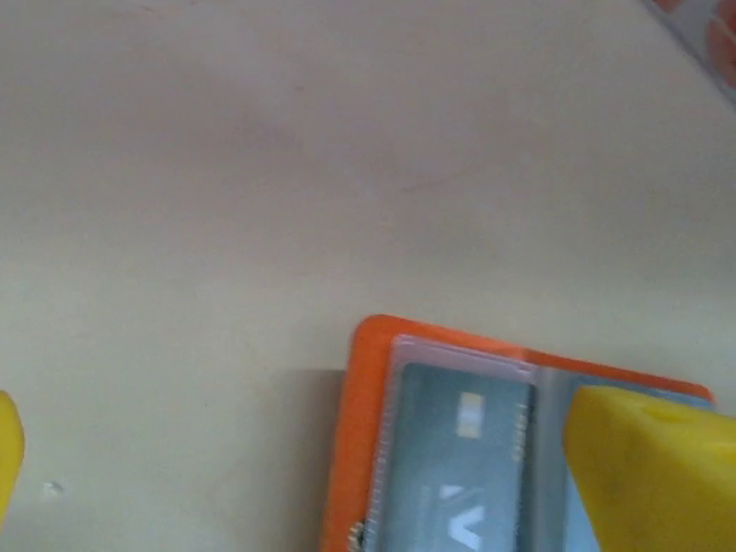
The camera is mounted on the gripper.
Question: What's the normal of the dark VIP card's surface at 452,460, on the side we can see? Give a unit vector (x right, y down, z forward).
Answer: x=0.46, y=-0.02, z=-0.89

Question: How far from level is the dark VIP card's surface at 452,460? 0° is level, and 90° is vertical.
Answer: 6 degrees

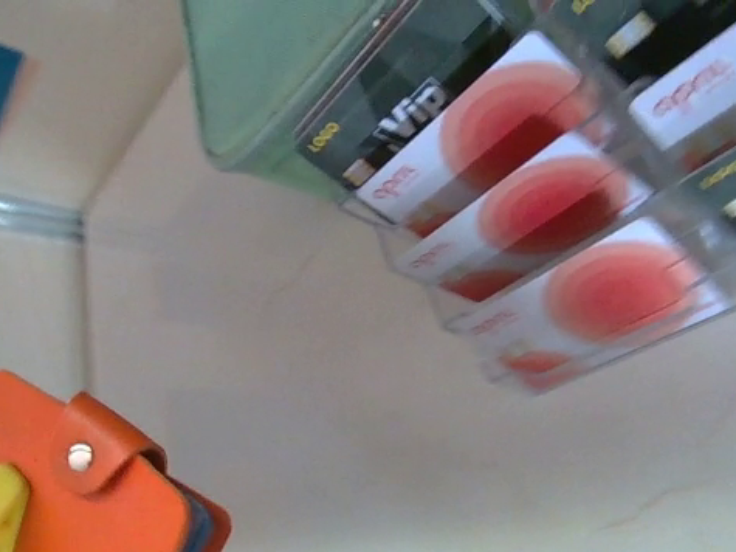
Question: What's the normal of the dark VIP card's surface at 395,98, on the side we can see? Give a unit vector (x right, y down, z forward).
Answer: x=-0.16, y=0.65, z=-0.75

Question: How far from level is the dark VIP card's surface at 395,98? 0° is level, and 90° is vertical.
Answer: 59 degrees

